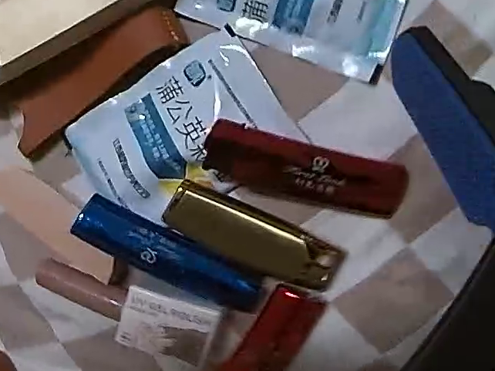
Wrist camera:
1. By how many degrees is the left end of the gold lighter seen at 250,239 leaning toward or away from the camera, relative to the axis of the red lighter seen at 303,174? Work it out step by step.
Ends: left 169,196; right 334,275
Axis, right to left (right, down, forward): (-0.88, -0.48, -0.01)
Other ends: left 204,142; right 404,198
Other axis, right to left: (-0.94, -0.34, -0.03)
Result: 0°
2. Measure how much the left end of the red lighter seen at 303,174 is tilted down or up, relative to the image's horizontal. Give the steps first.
Ends: left 204,142; right 404,198
Result: 16° up
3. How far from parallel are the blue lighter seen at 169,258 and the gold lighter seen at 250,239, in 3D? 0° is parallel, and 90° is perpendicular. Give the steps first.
Ends: right 260,299; left 82,207
Axis, left to right (right, down, forward): (0.89, 0.45, 0.02)
Other ends: right 334,275; left 169,196
Other axis, left to right: (0.88, 0.48, 0.01)
Result: 2°
